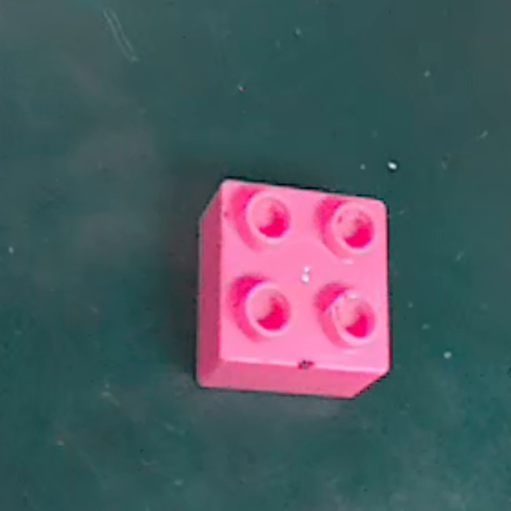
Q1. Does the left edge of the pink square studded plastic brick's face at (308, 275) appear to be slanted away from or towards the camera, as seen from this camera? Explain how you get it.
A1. Normal (right, down, forward): (0.21, -0.29, -0.93)
Result: Towards the camera.

